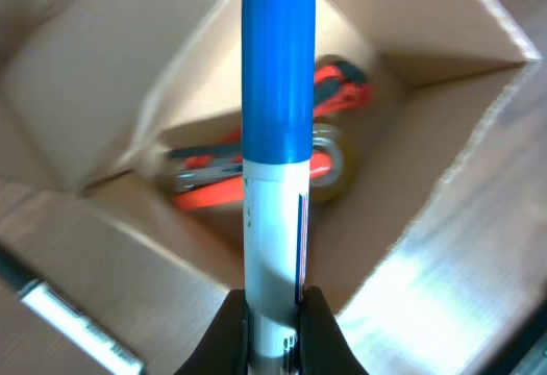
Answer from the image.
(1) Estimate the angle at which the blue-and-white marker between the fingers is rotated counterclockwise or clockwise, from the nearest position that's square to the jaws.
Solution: 0°.
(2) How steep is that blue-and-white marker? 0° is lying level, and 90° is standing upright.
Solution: 5°.
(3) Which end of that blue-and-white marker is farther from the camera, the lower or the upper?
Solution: Lower.
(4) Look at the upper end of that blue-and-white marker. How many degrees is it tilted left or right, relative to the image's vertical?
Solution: Right by 1°.
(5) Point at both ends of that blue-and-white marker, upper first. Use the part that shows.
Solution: [280, 0] and [271, 373]
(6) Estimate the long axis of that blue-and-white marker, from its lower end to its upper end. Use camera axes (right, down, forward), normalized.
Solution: [0.02, -0.97, -0.23]
